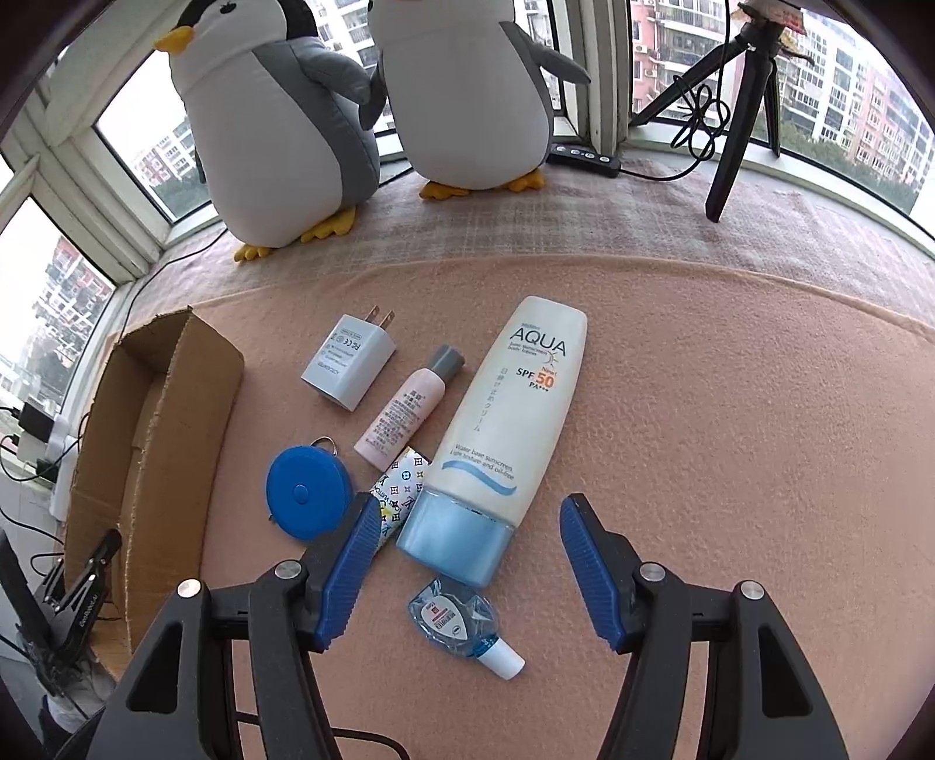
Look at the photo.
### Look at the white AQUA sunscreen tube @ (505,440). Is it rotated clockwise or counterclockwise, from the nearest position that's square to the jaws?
CW

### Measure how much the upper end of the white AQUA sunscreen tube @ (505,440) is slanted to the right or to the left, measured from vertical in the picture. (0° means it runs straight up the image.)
24 deg right

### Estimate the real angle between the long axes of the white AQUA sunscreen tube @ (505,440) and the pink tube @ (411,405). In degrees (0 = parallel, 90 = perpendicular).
10 deg

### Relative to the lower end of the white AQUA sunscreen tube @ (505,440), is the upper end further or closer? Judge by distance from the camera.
Further

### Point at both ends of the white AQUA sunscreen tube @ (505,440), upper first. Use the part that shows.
(562,303) and (443,574)

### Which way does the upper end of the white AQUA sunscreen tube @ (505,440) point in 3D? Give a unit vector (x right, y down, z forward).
x=0.42, y=-0.82, z=0.40

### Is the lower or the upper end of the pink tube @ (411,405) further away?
Upper

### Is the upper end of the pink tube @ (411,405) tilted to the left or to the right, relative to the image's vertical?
Right

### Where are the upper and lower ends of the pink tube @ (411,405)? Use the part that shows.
(456,349) and (368,462)

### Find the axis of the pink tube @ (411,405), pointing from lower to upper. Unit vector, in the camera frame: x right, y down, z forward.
x=0.56, y=-0.74, z=0.36

